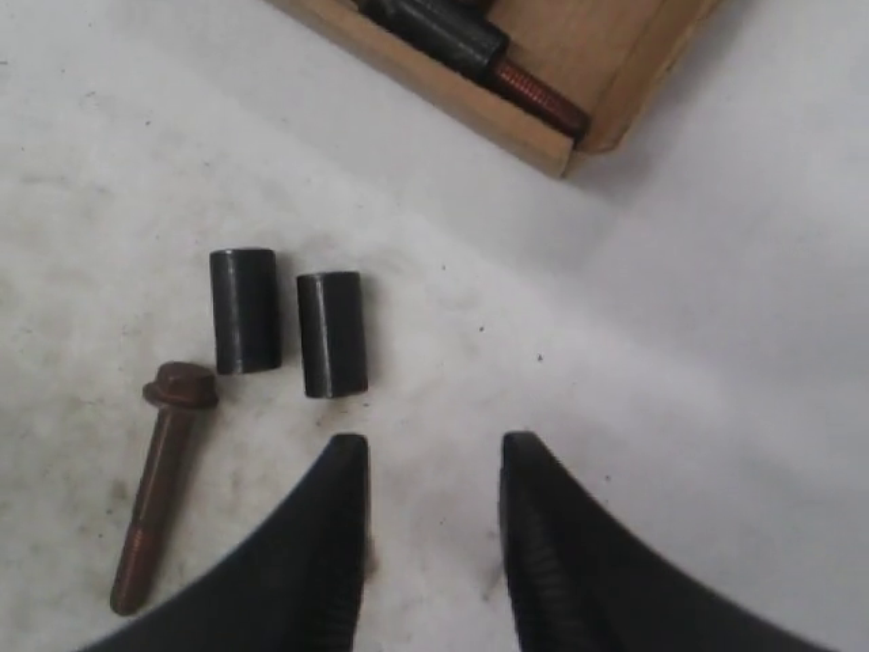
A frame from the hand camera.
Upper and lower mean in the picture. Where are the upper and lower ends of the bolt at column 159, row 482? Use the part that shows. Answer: column 190, row 363 and column 126, row 615
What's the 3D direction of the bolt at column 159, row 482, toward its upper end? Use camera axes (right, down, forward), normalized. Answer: x=0.29, y=-0.93, z=-0.21
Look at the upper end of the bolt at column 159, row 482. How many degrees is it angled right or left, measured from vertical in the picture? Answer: Right by 14°
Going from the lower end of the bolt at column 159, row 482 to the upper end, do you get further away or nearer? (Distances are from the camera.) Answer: Nearer
